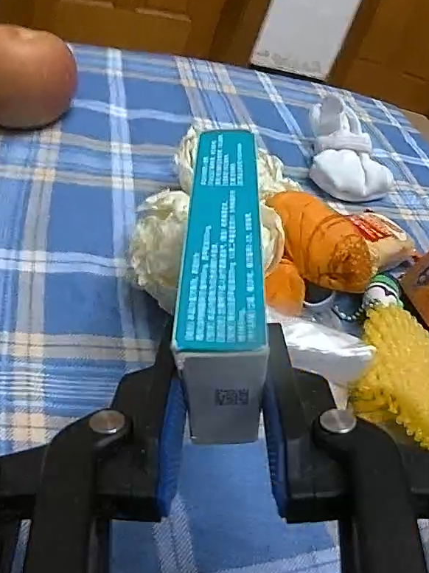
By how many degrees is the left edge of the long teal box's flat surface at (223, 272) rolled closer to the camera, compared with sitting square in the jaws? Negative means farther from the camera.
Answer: -2
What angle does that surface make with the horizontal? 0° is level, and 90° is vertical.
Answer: 19 degrees
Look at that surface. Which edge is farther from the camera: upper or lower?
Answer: upper
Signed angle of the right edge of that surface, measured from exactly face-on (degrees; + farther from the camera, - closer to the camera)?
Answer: -3
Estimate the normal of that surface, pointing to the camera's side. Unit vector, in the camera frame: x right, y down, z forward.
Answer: [-0.05, -0.59, -0.81]
